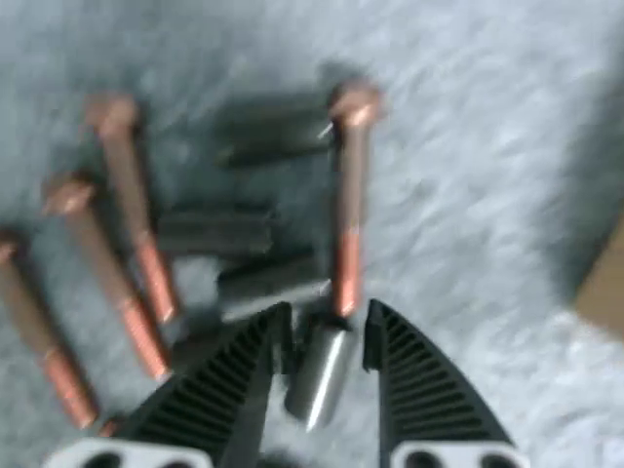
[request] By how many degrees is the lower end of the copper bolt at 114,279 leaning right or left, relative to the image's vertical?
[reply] 28° right
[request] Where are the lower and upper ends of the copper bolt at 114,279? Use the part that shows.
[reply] 164,374 and 60,178
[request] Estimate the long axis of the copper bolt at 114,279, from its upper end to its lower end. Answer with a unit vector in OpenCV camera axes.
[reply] [0.40, 0.90, 0.16]
